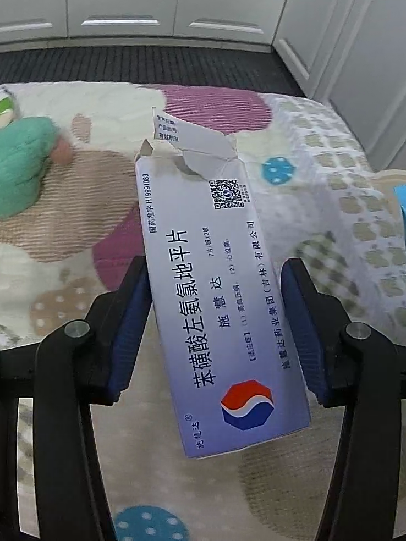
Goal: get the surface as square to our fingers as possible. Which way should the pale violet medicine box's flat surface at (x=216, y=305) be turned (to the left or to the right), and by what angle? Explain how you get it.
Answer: Normal (right, down, forward): [0.18, -0.20, -0.96]
Fingers: [0.03, -0.49, 0.87]
Result: turn it 15 deg to the left
